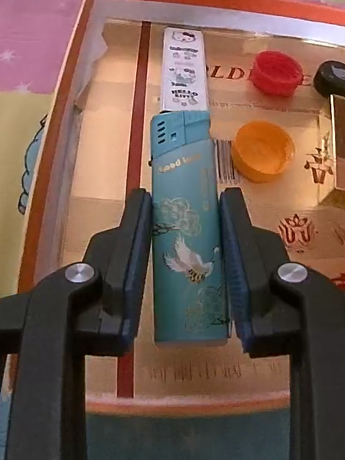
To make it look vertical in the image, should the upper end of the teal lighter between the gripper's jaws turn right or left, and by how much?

Turn it 4 degrees right.

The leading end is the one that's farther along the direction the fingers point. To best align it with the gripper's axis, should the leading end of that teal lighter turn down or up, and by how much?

Turn it 39 degrees down.

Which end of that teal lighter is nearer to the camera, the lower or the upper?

Lower.

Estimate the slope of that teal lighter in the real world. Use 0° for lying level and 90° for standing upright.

6 degrees.

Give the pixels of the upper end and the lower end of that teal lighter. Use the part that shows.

(179, 110) and (194, 346)

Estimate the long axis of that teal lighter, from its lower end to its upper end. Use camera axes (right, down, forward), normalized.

(-0.04, -0.96, 0.28)

